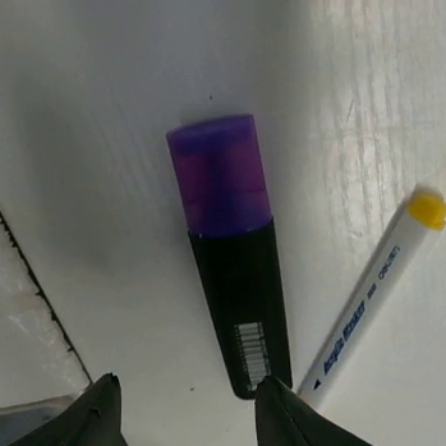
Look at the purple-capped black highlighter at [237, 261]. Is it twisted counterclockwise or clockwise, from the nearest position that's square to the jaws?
Counterclockwise.
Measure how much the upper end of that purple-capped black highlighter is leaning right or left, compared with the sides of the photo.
12 degrees left.
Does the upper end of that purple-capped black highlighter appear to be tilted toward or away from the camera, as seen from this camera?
Toward the camera.
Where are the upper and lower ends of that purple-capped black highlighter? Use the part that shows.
[208, 120] and [264, 395]
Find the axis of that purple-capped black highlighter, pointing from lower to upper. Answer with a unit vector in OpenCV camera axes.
x=-0.20, y=-0.90, z=-0.39
